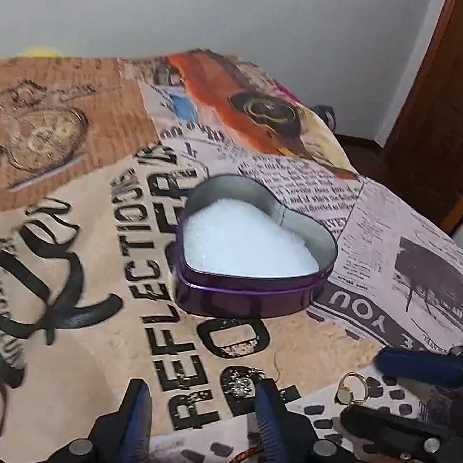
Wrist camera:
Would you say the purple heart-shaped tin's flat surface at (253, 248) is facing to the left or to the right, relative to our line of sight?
right
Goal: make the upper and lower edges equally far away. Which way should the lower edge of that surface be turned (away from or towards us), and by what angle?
turn it 49 deg away from us
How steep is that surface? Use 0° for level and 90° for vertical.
5 deg
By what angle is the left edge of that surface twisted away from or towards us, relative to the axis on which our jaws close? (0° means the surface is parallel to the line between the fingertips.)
7 deg towards
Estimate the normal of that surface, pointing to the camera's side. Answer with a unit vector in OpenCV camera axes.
[0.20, -0.77, -0.61]
